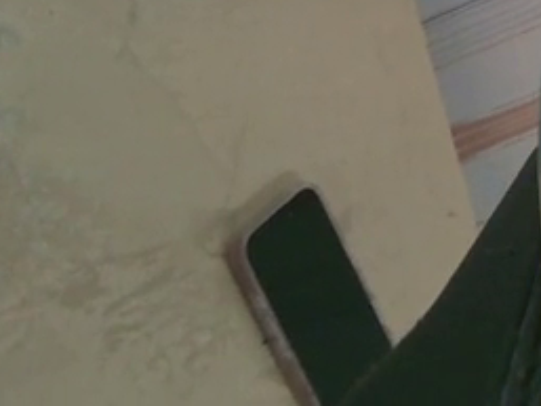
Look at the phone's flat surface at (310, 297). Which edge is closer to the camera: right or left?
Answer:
The left edge.
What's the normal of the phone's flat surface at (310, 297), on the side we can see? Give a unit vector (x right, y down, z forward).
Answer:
[0.70, -0.22, -0.68]
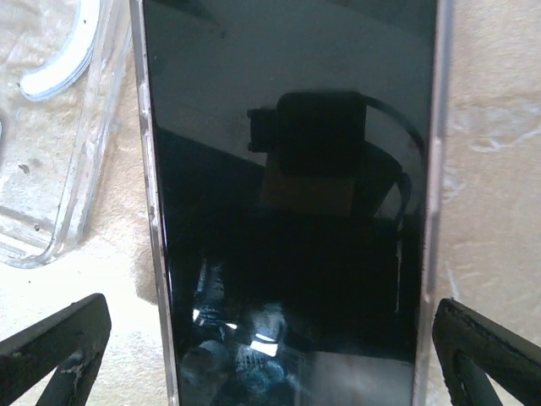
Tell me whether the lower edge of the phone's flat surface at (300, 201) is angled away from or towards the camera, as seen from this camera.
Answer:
Away from the camera.
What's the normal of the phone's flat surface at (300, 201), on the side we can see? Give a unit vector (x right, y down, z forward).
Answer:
[-0.10, 0.20, -0.98]
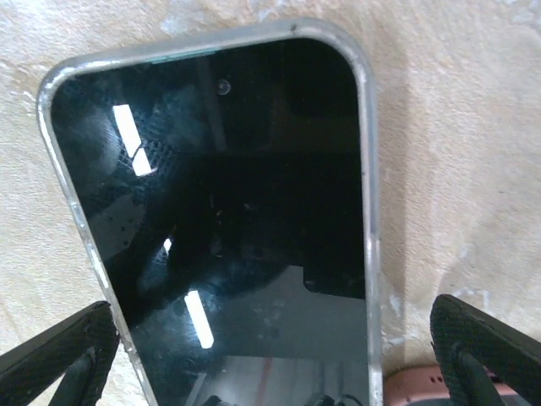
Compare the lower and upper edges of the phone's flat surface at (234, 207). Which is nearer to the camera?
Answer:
The upper edge.
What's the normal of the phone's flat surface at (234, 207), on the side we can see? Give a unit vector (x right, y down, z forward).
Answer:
[-0.07, 0.36, -0.93]
